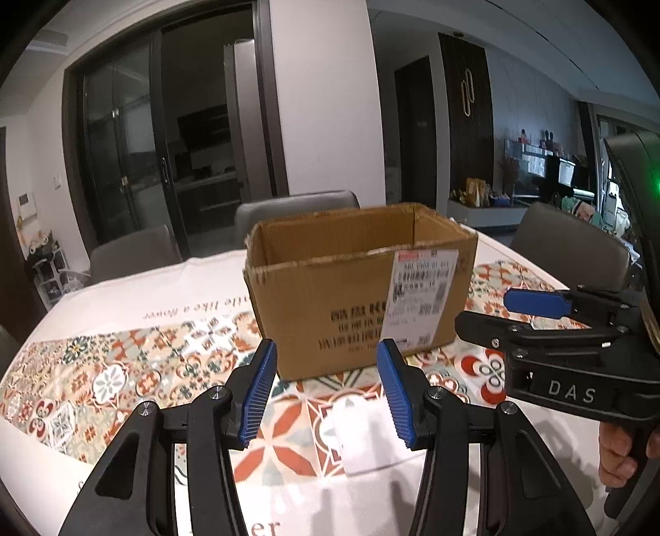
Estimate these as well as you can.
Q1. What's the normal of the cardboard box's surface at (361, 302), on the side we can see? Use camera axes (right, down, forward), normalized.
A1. x=0.19, y=0.45, z=-0.87

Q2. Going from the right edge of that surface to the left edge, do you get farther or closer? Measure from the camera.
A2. Closer.

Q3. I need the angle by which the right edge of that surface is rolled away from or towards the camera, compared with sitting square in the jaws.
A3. 10 deg away from the camera.

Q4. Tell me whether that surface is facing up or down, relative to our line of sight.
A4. Down.

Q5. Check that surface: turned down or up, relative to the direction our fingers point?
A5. Down.

